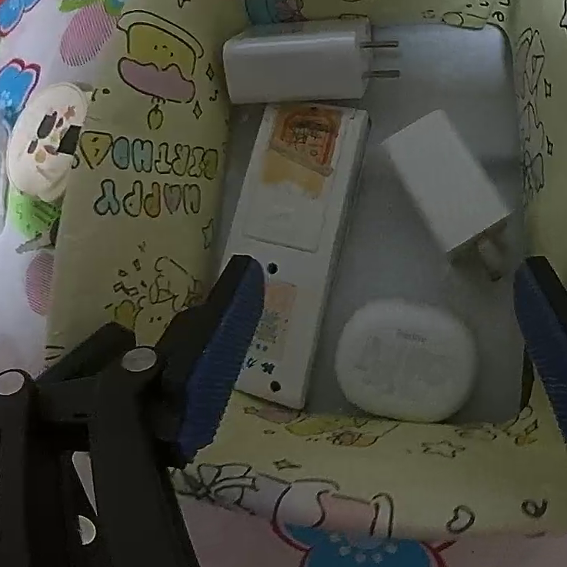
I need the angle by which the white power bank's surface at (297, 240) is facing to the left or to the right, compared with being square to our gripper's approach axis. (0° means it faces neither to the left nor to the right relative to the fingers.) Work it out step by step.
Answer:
Normal (right, down, forward): x=-0.31, y=-0.07, z=-0.95
Fingers: x=0.20, y=-0.52, z=0.83
Result: To the left by 7°.
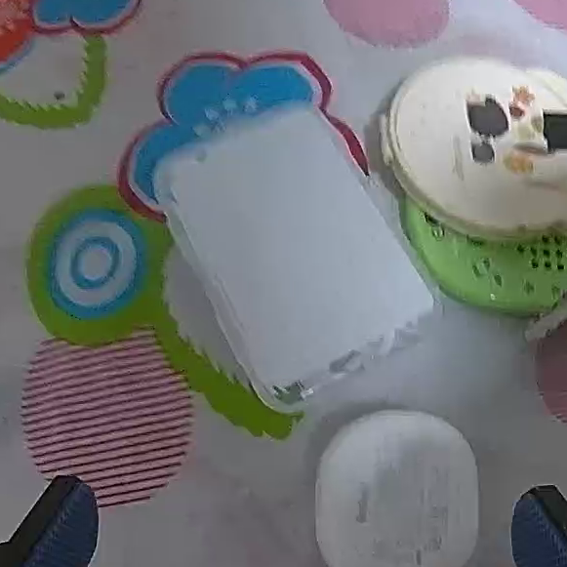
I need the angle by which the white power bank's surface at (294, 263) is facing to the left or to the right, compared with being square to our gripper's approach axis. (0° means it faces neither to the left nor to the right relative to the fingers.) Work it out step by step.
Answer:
Normal (right, down, forward): x=-0.01, y=-0.35, z=-0.94
Fingers: x=0.02, y=-0.20, z=0.98
Result: 0°.
